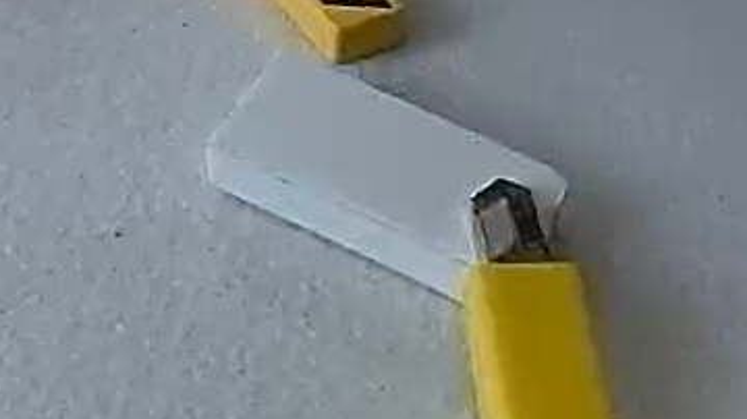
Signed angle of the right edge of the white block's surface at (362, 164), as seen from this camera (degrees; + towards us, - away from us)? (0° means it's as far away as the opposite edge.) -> -1
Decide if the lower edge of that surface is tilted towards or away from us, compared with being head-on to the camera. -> towards
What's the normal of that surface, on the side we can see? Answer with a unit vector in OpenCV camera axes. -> x=0.02, y=-0.58, z=-0.82
